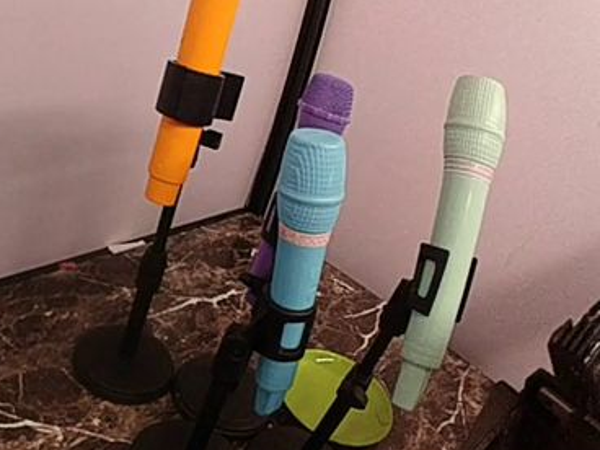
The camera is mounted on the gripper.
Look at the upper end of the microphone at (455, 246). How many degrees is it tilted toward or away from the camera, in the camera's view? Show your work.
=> Ends: upper (484, 77); lower (405, 410)
Axis, lower to upper (right, down, forward): x=0.22, y=-0.97, z=-0.06
Result: 2° toward the camera
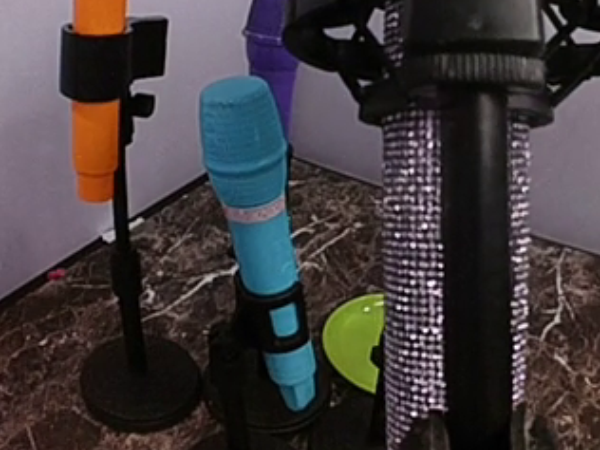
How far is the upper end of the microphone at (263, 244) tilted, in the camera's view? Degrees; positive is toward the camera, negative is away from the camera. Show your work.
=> Ends: upper (231, 78); lower (306, 409)
Axis, lower to upper (right, down, forward): x=-0.14, y=-0.82, z=-0.55
Result: 37
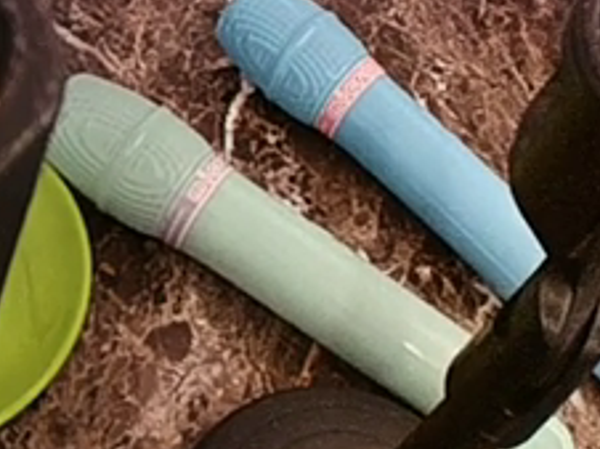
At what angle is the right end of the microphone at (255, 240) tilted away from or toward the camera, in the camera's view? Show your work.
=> Ends: right (452, 382); left (55, 101)
Axis, left to right (right, down, forward): x=0.83, y=0.56, z=0.00
Result: 2° toward the camera
